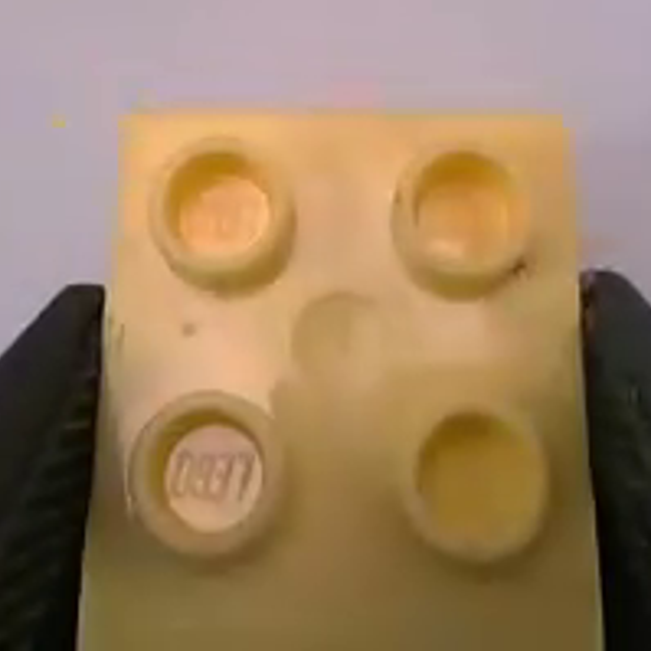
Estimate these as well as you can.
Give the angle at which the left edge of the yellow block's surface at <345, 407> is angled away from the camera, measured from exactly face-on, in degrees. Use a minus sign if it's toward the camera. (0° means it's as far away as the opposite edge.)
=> 0
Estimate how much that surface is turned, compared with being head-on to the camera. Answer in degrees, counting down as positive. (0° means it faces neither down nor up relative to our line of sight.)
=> -3
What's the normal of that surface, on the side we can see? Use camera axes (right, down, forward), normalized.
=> [-0.02, -0.11, -0.99]
